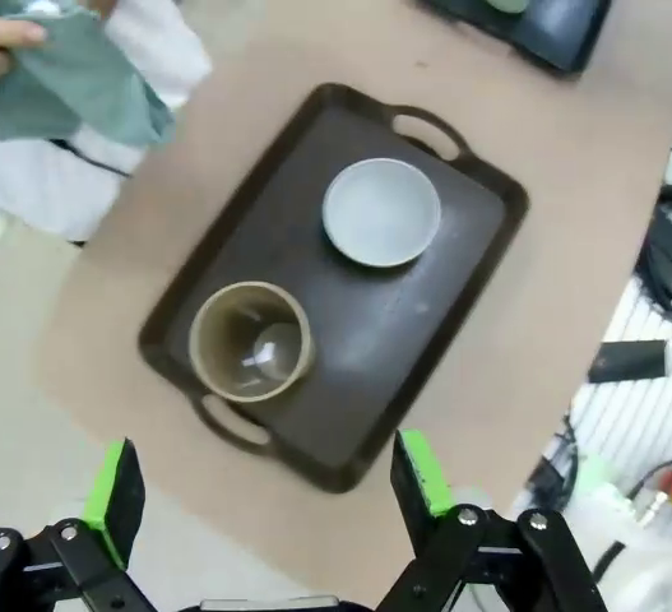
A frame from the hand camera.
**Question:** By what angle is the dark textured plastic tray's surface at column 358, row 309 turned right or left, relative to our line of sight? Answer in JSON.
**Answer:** {"direction": "none", "degrees": 0}

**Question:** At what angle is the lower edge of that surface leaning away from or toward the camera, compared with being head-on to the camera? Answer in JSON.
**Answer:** {"direction": "toward", "degrees": 9}

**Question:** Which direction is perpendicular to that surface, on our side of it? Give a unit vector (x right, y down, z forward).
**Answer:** [-0.05, -0.15, -0.99]

